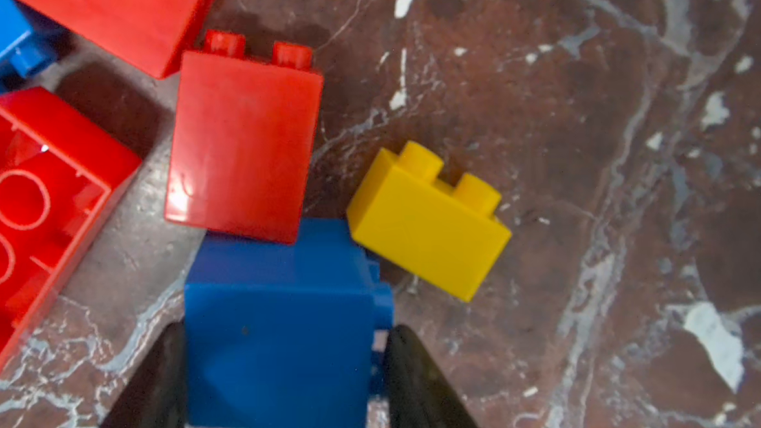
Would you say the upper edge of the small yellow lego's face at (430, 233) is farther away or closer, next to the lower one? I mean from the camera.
Closer
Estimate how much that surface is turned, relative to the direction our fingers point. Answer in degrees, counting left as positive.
3
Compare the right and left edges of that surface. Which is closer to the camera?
Left
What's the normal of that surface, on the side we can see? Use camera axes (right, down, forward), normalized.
x=0.16, y=0.41, z=-0.90
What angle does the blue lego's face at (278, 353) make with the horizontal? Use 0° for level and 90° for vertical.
3 degrees
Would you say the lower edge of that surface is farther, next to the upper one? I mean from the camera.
Yes
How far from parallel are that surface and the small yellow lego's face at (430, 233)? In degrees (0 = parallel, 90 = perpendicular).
3 degrees
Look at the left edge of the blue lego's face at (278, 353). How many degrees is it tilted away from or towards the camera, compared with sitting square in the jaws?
Away by 1 degree
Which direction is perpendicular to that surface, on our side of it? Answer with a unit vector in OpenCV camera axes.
x=0.19, y=0.37, z=-0.91
